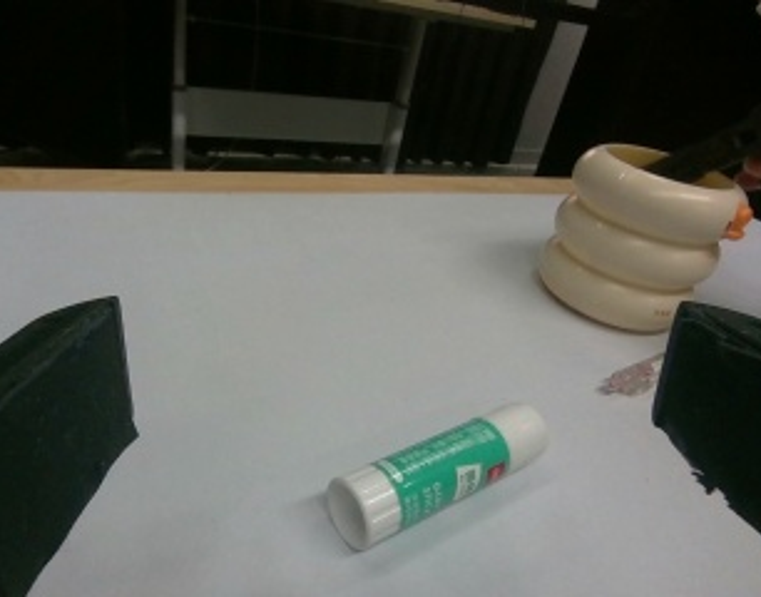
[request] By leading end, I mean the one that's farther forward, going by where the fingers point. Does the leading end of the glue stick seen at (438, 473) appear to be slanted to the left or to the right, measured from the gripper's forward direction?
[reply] right
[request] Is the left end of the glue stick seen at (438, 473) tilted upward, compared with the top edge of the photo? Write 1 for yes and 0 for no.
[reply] 0
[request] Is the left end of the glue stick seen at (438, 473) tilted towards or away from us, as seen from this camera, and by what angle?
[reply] towards by 37°
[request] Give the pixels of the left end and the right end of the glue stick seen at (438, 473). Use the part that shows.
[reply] (333, 523) and (543, 421)
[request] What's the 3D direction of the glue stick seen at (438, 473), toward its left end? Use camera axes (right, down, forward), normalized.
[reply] [-0.79, 0.18, -0.59]
